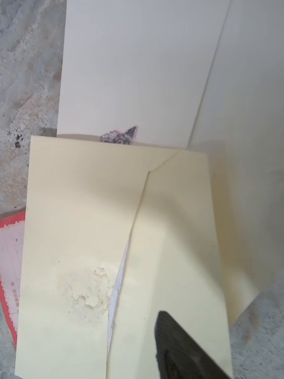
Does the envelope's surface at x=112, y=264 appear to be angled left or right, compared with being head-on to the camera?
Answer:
left
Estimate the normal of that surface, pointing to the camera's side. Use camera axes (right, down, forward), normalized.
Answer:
(-0.08, 0.07, -0.99)
